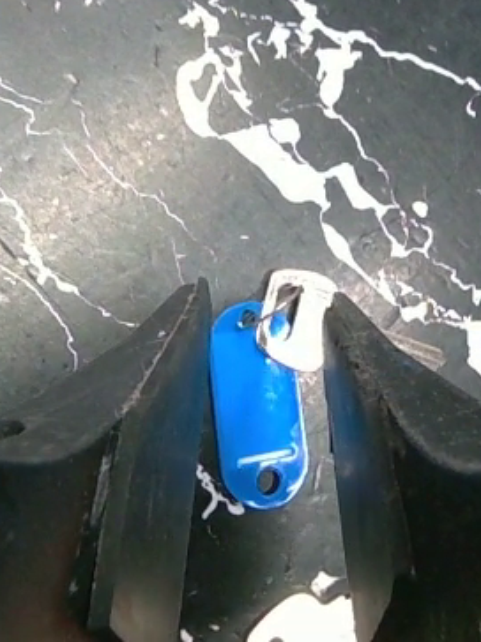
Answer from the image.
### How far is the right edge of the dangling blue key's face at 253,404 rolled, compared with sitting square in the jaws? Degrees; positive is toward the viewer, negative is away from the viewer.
-14

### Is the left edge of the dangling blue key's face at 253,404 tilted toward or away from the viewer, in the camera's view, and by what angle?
13 deg toward

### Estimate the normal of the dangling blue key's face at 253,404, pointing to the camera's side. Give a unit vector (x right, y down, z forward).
(0.20, -0.08, -0.98)

